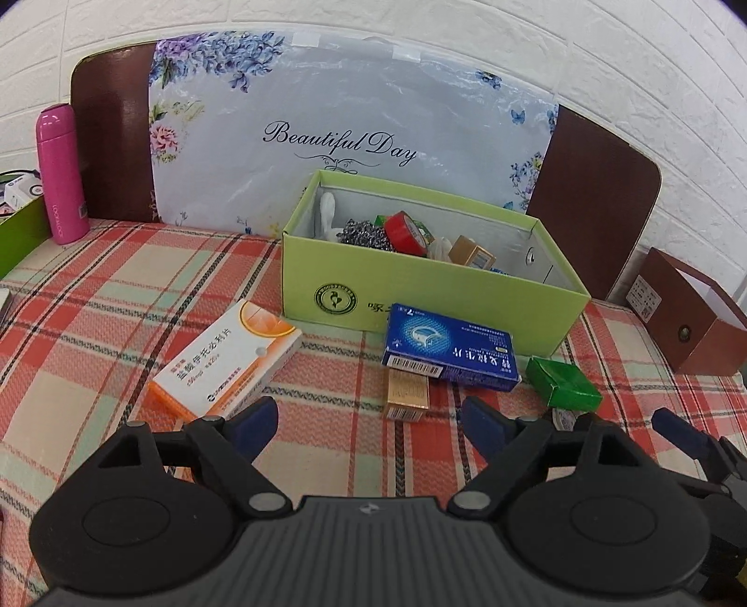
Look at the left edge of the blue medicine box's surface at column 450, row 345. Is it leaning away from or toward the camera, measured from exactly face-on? toward
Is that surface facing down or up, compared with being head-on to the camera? up
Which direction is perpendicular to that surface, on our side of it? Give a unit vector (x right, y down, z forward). [0.21, -0.75, -0.63]
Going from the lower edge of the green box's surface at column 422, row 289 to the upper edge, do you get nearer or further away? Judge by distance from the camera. nearer
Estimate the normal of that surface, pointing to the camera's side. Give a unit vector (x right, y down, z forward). [-0.05, 0.65, -0.76]
